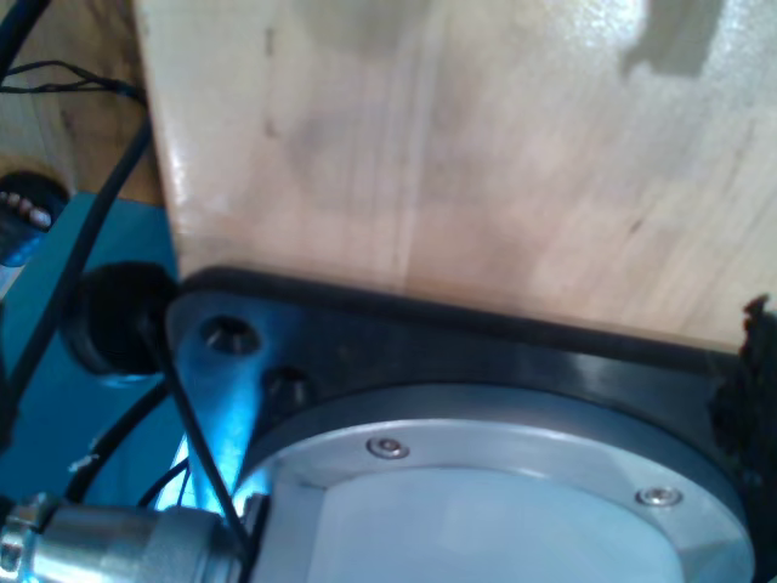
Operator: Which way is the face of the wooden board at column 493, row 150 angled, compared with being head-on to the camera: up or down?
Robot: Down.
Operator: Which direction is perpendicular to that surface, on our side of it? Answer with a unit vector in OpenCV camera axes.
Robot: [-0.12, 0.73, -0.68]
